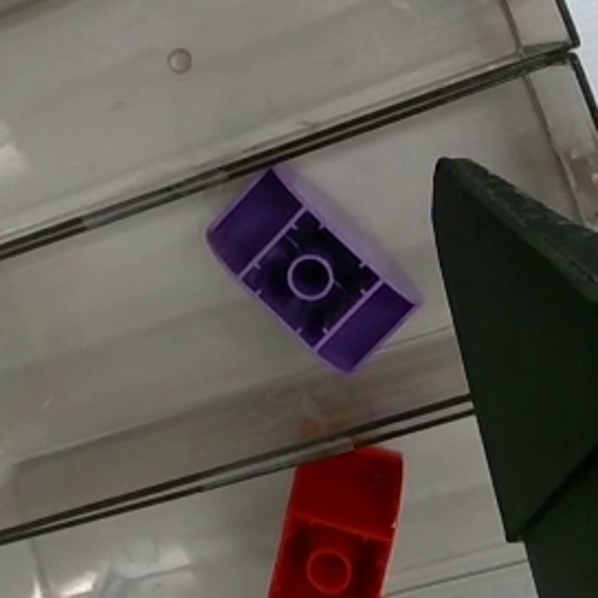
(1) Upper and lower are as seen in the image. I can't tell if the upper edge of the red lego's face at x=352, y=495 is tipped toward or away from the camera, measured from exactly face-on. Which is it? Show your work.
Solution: Normal (right, down, forward): [0.09, -0.57, -0.82]
Result: away
